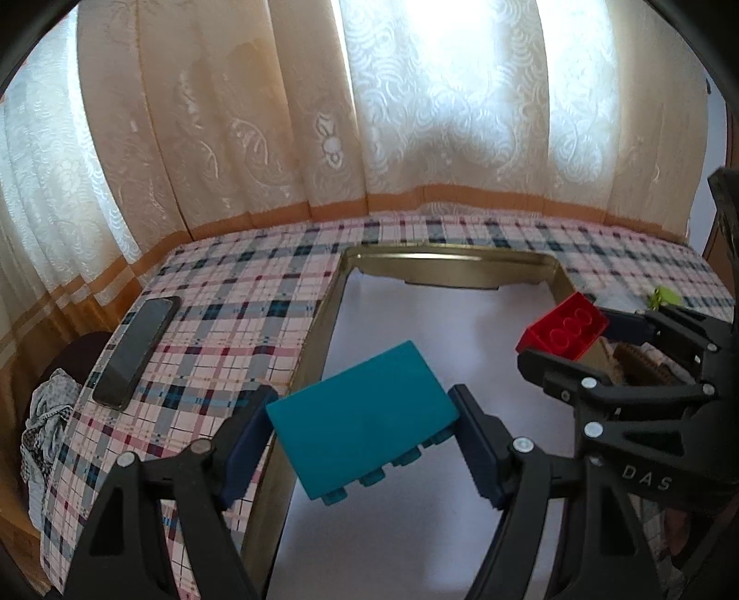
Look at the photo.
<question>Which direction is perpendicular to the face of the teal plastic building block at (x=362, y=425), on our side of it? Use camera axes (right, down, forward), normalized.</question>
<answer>[0.10, -0.61, -0.79]</answer>
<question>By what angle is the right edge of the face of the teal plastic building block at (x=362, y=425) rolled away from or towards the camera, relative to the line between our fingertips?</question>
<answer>away from the camera by 4 degrees</answer>
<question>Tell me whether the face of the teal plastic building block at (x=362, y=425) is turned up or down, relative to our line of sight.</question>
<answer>up</answer>
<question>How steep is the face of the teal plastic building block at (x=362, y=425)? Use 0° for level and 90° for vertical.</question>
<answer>16 degrees</answer>
